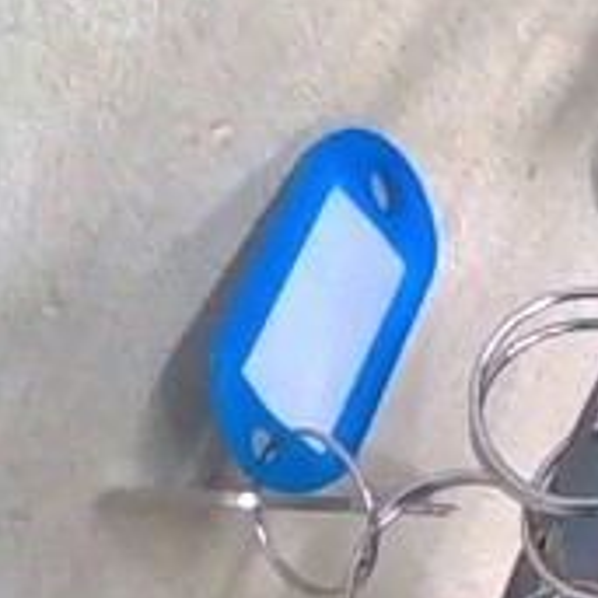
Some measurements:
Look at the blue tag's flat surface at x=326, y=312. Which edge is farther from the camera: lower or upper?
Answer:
The lower edge
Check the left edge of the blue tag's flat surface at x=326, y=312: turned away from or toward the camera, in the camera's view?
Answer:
Toward the camera
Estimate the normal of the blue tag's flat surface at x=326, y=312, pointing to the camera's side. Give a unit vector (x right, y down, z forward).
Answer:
x=0.58, y=0.13, z=-0.80
